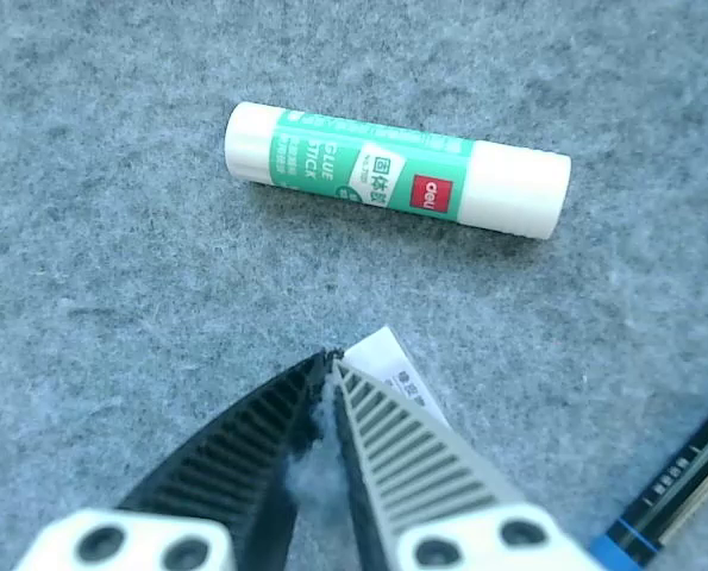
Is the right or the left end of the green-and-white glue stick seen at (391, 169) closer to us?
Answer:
right
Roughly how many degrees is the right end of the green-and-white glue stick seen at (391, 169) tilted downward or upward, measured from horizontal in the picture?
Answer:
down by 12°
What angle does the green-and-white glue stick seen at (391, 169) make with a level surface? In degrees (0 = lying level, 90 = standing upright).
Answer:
1°
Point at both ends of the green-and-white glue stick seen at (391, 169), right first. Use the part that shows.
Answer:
(562, 205) and (225, 134)
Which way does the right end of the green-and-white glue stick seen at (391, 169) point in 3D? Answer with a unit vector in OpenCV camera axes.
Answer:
x=0.95, y=0.25, z=-0.18
